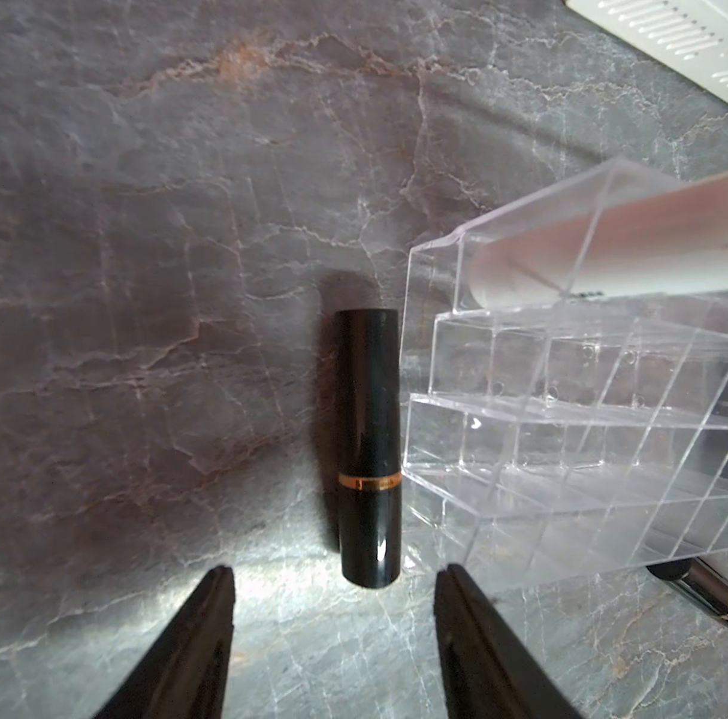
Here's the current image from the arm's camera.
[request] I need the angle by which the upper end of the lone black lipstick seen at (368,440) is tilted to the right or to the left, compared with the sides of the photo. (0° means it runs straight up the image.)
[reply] To the left by 1 degree.
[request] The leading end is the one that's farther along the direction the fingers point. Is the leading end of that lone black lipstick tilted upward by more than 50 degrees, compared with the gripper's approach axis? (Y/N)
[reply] Y
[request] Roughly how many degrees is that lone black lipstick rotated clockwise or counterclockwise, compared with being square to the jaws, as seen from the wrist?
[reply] Counterclockwise by 1 degree.
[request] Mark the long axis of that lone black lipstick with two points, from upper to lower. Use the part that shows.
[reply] (366,308) and (370,588)
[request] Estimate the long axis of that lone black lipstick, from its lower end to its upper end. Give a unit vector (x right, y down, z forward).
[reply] x=-0.01, y=-1.00, z=-0.06
